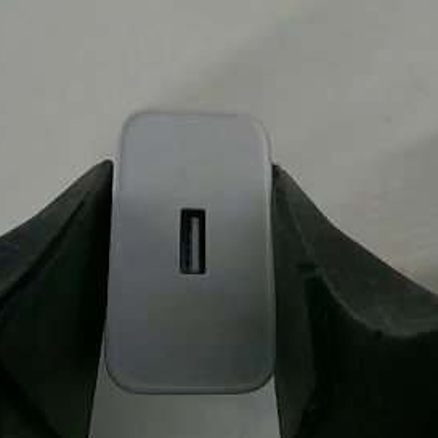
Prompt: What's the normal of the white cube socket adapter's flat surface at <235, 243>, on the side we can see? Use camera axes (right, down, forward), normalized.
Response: (0.09, -0.26, -0.96)

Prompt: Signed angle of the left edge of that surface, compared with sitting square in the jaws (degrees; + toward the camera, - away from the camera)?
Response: 5

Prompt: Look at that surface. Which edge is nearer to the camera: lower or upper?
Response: Lower.

